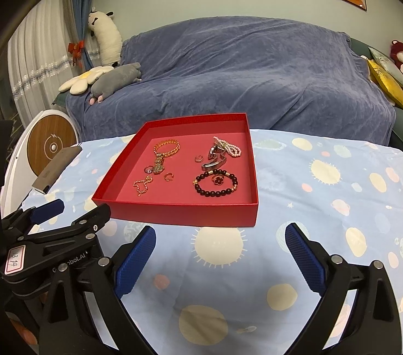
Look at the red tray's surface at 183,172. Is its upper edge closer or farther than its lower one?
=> Farther
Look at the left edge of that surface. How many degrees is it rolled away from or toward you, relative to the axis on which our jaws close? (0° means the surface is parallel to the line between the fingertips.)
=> 6 degrees away
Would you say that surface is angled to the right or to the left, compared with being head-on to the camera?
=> Left
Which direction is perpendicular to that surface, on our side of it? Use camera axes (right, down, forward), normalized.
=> [-0.17, -0.70, -0.70]
